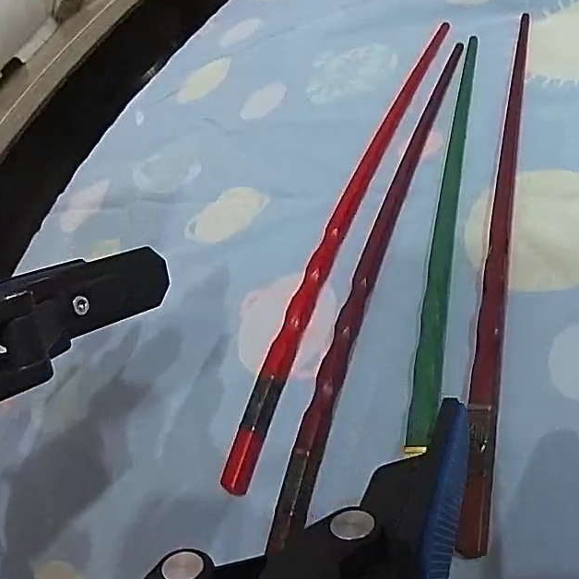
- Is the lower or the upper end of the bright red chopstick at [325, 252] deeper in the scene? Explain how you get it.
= Ends: upper [446, 23]; lower [230, 493]
Axis, lower to upper (right, down, forward): [0.39, -0.83, 0.39]
Result: upper
